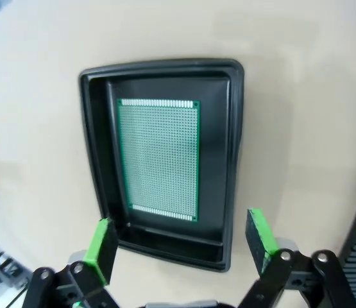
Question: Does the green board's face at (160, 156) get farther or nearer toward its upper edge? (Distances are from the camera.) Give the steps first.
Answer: Normal (right, down, forward): [-0.34, 0.33, -0.88]
Result: Nearer

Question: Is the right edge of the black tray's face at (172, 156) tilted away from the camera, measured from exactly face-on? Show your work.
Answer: Normal (right, down, forward): [-0.34, 0.33, -0.88]
Result: No

